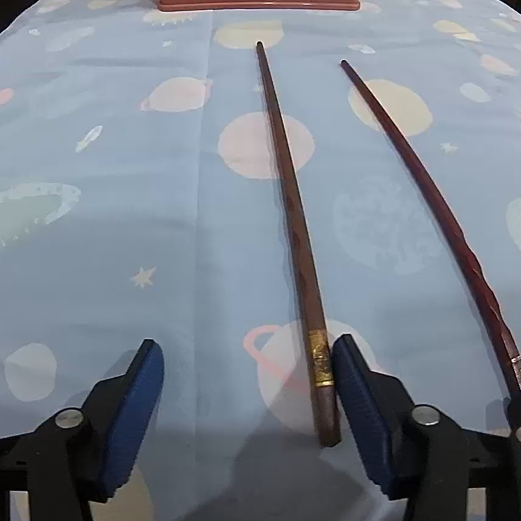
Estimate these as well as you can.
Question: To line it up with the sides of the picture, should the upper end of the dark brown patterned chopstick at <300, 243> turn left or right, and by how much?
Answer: turn it 10 degrees right

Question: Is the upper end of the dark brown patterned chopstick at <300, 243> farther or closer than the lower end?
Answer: farther

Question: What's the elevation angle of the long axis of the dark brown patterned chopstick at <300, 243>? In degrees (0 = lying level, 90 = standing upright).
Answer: 0 degrees

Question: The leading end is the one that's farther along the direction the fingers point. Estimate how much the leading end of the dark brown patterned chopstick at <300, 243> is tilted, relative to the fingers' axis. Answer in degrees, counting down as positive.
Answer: -43

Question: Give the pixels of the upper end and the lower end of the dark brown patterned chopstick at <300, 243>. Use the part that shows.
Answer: <258, 42> and <330, 446>

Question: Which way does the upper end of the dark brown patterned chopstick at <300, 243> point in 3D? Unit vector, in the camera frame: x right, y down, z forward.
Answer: x=-0.09, y=-0.86, z=0.49

